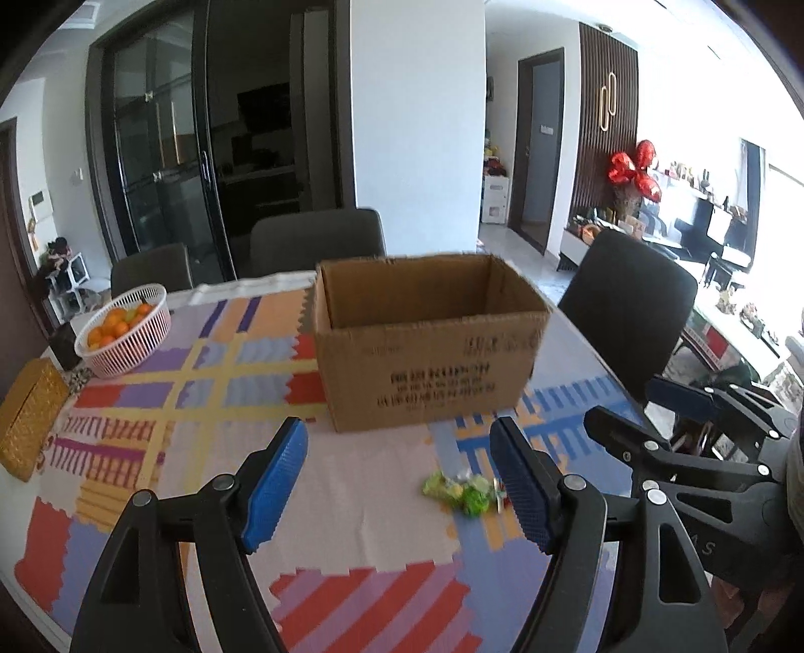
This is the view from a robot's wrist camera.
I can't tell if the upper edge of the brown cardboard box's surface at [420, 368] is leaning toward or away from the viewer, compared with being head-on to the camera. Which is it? toward the viewer
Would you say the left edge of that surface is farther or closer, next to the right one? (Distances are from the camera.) closer
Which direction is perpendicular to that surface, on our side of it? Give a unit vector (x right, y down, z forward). (0.16, 0.60, -0.79)
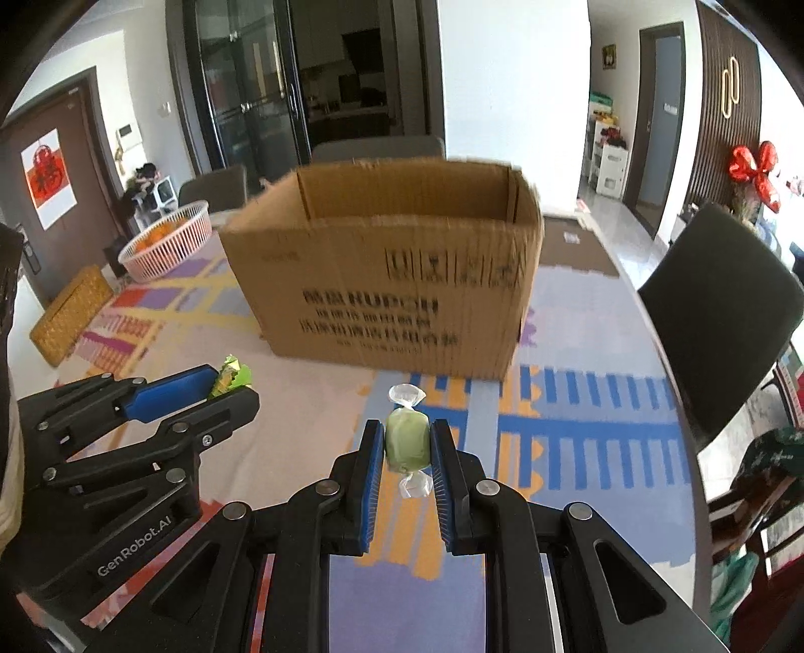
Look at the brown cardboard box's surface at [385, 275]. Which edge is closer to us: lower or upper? the upper edge
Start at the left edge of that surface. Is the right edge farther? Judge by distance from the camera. nope
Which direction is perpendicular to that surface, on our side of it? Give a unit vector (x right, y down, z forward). (-0.21, 0.72, -0.67)
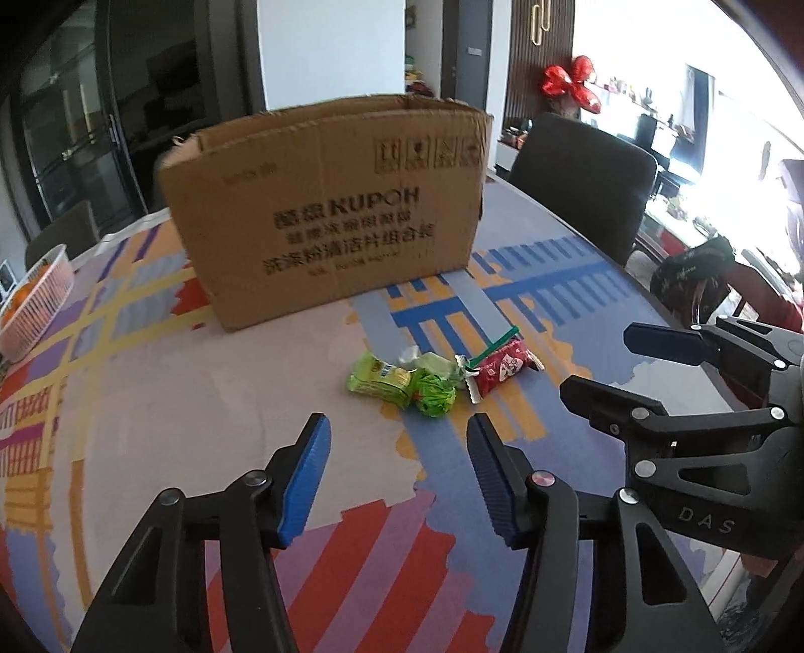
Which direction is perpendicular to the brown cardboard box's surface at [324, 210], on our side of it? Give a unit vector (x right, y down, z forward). (0.37, 0.71, -0.60)
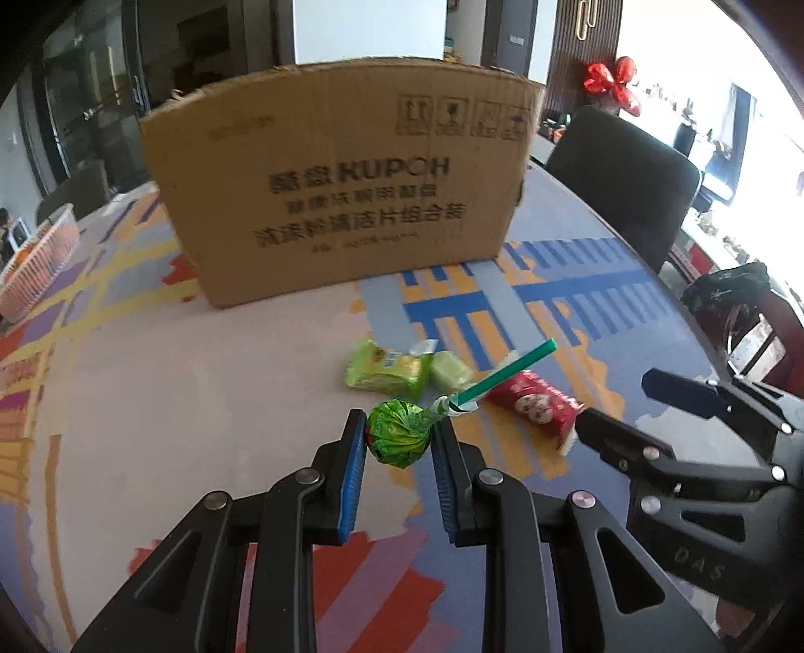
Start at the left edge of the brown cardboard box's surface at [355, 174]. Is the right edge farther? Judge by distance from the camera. yep
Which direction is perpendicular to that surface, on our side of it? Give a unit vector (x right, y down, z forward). (0.27, 0.78, -0.56)
